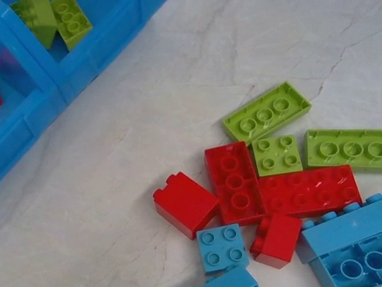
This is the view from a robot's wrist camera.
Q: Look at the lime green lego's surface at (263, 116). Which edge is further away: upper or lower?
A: the upper edge
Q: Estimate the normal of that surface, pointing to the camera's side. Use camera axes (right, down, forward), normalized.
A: x=-0.02, y=-0.50, z=-0.87
